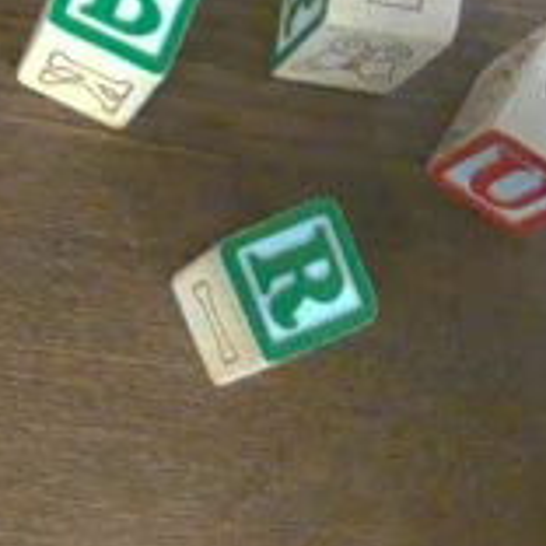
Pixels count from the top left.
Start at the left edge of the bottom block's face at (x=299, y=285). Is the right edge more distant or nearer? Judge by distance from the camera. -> more distant
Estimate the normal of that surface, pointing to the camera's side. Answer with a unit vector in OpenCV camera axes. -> x=0.40, y=-0.22, z=-0.89
